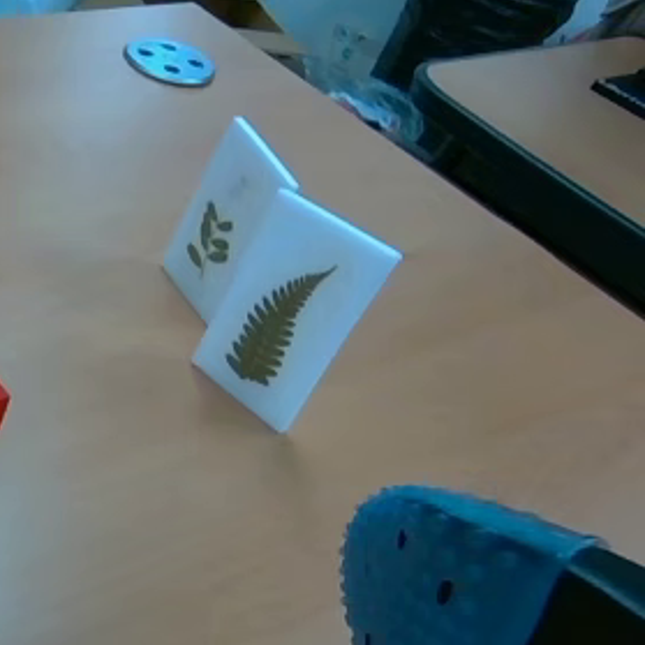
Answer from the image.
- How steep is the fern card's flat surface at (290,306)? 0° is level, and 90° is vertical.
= 85 deg.
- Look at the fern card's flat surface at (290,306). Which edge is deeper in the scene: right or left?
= Left.
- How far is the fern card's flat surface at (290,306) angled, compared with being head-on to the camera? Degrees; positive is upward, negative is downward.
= -15
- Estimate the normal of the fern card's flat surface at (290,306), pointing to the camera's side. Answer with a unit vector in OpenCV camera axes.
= (-0.41, 0.24, -0.88)
